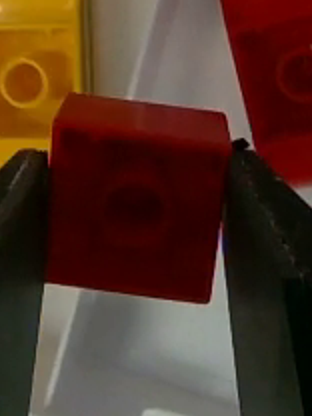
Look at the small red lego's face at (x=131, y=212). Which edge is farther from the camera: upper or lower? Lower.
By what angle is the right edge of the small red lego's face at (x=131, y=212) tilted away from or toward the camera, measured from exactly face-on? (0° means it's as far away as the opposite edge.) 3° toward.
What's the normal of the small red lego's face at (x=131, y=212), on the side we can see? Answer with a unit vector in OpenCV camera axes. (-0.01, 0.38, -0.92)
